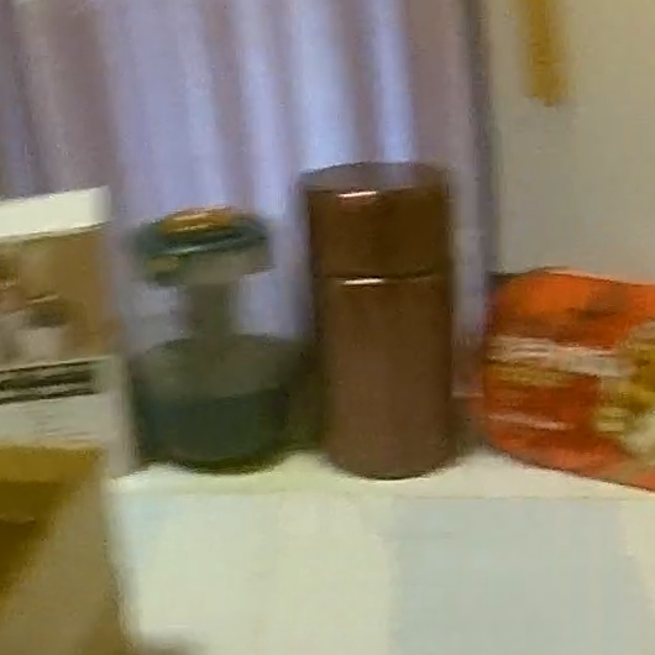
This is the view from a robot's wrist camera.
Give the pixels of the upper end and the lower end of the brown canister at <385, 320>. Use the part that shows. <368, 163> and <395, 477>
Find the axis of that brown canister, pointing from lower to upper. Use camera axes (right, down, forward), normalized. x=-0.09, y=-0.96, z=-0.28
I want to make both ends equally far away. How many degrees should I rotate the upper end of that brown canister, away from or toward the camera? turn it 16 degrees away from the camera
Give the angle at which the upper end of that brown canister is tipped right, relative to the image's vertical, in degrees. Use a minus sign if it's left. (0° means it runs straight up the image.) -5
